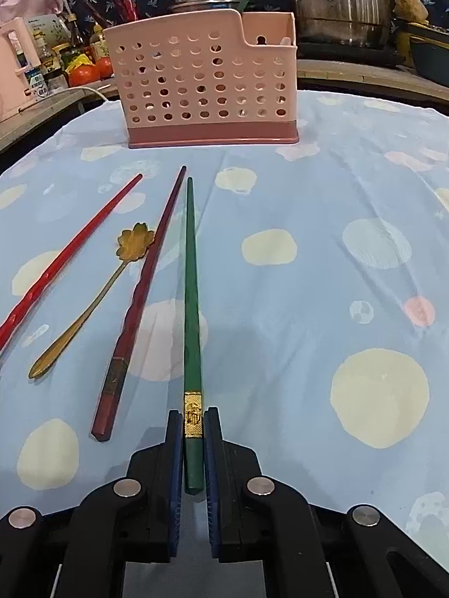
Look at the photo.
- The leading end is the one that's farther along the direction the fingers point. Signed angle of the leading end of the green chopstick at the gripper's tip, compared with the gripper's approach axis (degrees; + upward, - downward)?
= 35
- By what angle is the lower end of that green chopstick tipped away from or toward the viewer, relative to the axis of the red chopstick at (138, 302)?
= 6° toward.
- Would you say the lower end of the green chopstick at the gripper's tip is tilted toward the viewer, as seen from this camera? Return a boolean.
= True
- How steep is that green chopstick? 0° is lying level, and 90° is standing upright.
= 4°.
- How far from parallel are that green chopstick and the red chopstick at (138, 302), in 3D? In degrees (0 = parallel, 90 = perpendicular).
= 10°.
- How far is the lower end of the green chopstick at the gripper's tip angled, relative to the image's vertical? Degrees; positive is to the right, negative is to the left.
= 1
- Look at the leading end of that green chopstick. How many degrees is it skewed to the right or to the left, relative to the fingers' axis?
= 1° left.
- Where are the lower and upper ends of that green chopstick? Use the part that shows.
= (195, 494) and (189, 177)
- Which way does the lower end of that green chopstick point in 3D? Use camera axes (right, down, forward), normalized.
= [0.08, 0.68, -0.73]
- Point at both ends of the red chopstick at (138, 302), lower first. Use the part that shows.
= (98, 440) and (185, 166)
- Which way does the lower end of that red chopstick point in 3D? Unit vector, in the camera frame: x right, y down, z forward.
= [-0.08, 0.73, -0.67]
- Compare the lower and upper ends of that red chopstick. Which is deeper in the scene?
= Upper.
